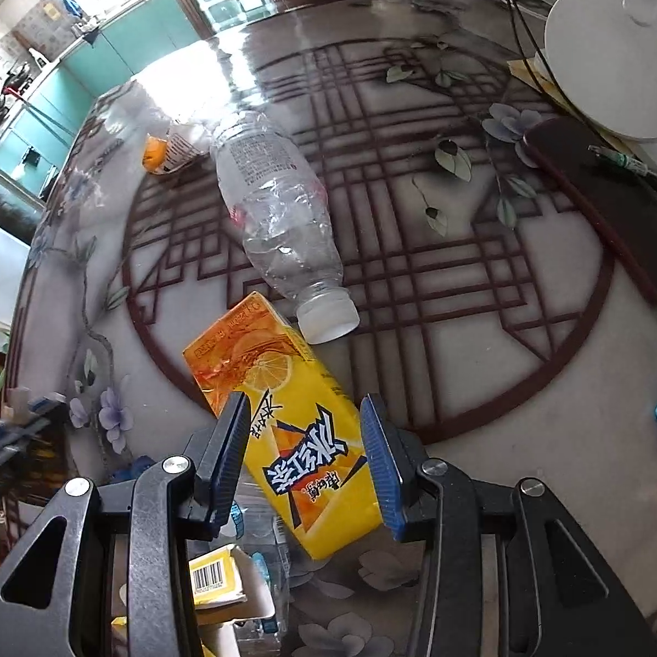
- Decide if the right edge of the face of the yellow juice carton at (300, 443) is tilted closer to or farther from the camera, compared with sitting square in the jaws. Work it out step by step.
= Normal (right, down, forward): x=-0.22, y=-0.30, z=-0.93
Line between the fingertips: x=1.00, y=0.00, z=0.08
Result: Closer to the camera
